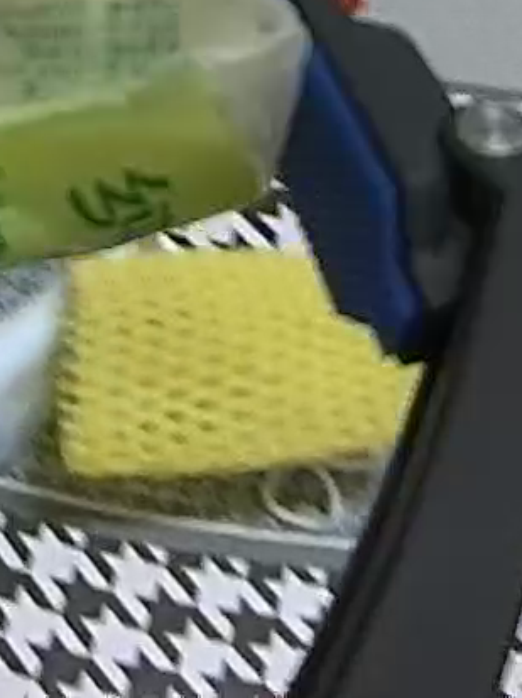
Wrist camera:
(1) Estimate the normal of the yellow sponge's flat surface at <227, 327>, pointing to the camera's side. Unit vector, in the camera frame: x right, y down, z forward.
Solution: x=0.26, y=-0.28, z=-0.92
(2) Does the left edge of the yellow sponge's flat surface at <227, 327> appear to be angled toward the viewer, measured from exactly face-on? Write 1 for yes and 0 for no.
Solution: 1
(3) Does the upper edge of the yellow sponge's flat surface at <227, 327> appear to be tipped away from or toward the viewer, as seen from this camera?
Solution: away
